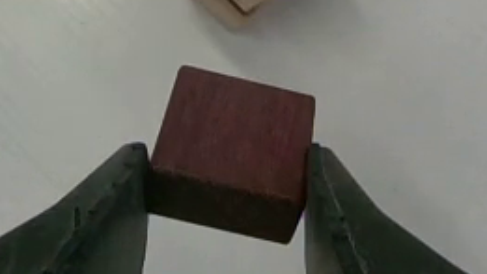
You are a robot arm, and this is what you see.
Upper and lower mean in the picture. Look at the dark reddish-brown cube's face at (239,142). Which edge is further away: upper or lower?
the upper edge
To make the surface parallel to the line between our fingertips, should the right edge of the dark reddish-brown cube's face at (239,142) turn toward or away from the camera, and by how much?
turn it toward the camera by 9°
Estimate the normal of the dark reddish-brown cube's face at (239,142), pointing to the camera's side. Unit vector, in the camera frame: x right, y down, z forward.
(0.14, -0.57, -0.81)
